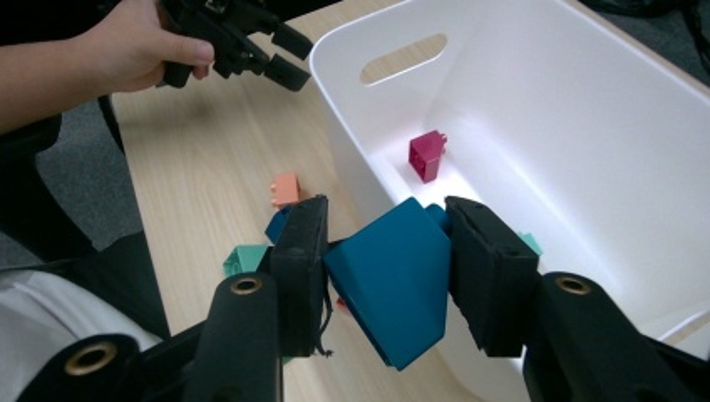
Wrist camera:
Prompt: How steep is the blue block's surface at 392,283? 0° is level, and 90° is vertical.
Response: 22 degrees

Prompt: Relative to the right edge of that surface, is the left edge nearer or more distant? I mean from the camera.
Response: Nearer

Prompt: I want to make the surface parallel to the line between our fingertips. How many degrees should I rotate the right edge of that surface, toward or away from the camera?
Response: Turn it 6 degrees toward the camera

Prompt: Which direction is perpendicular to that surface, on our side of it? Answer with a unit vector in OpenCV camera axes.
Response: (0.12, -0.17, -0.98)

